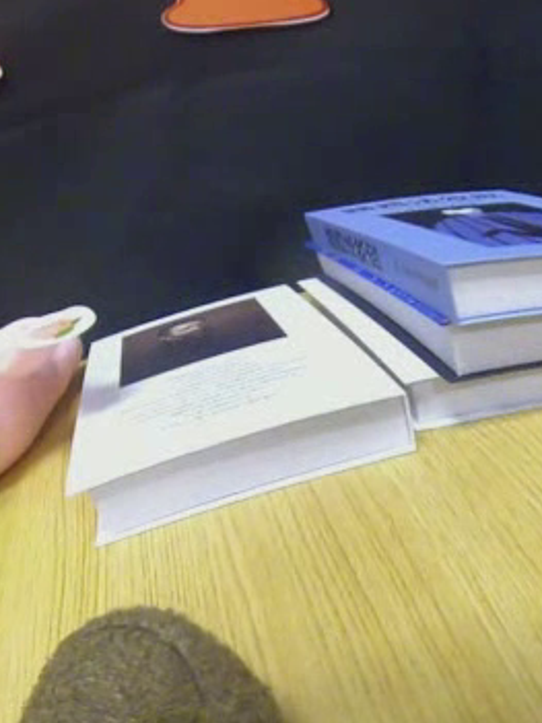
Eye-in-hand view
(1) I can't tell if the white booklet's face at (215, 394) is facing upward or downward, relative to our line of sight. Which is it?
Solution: Up
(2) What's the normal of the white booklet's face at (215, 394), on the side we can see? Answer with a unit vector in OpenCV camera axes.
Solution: [-0.25, -0.89, -0.38]
